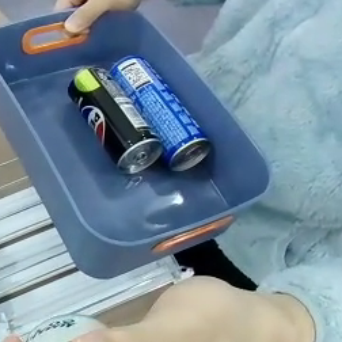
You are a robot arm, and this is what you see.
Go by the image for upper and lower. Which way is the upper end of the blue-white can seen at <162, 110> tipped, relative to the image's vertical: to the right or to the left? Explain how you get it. Ends: upper <124, 58>; lower <197, 164>
Result: to the left
